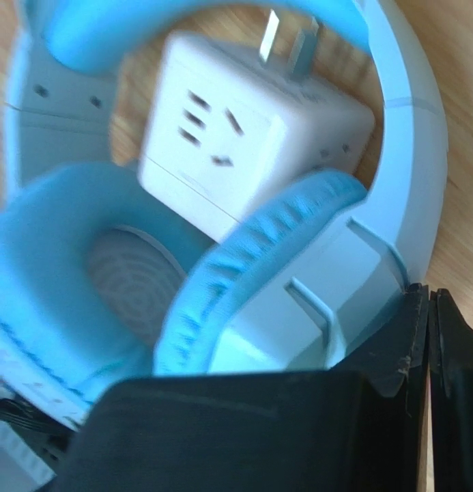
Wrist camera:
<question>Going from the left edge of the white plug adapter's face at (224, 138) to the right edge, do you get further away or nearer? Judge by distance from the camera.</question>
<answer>nearer</answer>
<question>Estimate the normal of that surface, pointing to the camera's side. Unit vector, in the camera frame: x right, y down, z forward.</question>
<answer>[-0.62, 0.23, -0.75]</answer>
